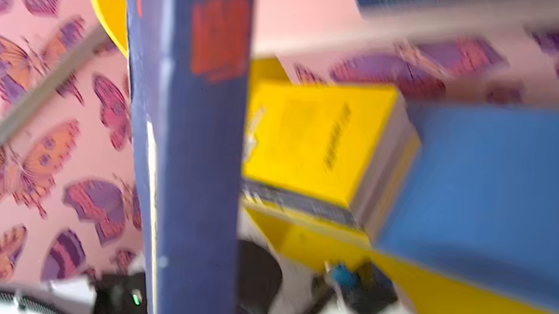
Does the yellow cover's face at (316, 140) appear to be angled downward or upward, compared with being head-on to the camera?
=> Up
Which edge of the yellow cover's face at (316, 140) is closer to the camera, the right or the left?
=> Right
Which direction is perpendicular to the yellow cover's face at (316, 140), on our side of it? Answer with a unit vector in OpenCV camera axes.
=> (-0.48, -0.57, -0.66)
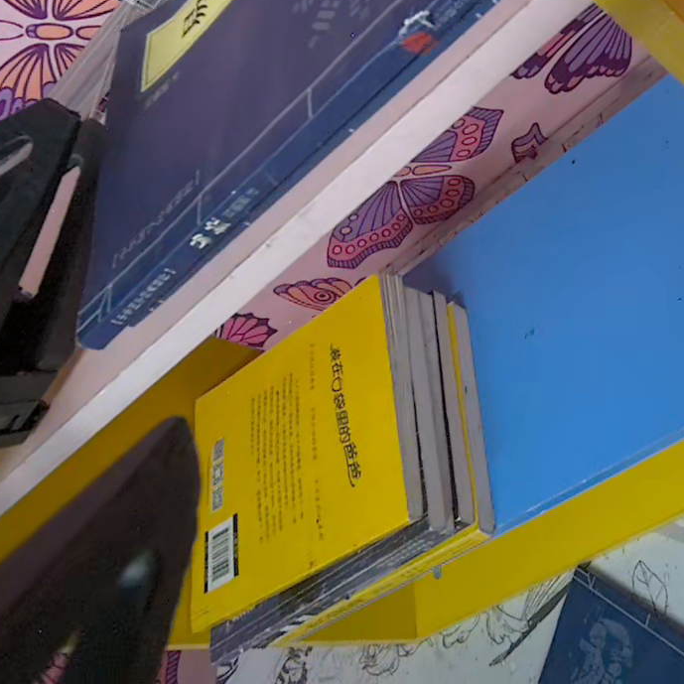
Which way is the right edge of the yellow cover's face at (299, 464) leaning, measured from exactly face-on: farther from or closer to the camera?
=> Closer
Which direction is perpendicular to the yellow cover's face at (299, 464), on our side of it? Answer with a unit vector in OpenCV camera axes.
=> (-0.78, -0.14, -0.61)
